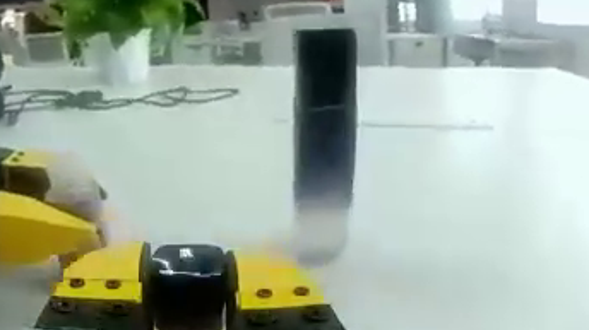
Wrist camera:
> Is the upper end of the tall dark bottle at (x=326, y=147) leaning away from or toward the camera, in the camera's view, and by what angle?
21 degrees toward
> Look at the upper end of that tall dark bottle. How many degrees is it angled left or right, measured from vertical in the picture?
2 degrees right
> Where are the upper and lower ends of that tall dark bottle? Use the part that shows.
(x=326, y=28) and (x=318, y=264)
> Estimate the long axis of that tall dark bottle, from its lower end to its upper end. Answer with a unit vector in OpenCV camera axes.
(0.00, -0.93, -0.37)
